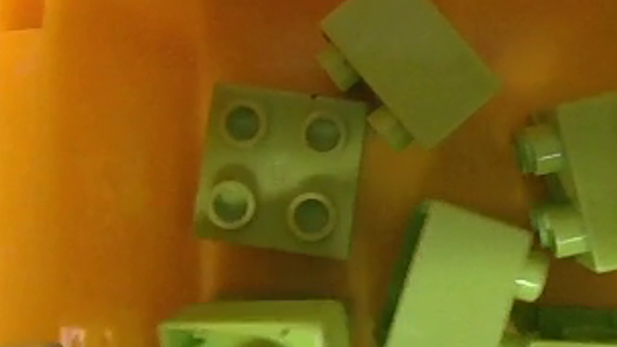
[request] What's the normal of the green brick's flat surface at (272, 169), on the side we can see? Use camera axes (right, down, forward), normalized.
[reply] x=-0.14, y=0.05, z=-0.99
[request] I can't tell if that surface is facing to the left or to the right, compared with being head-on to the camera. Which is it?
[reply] To the left.
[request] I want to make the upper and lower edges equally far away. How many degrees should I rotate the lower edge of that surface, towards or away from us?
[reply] Turn it towards us by 2°.
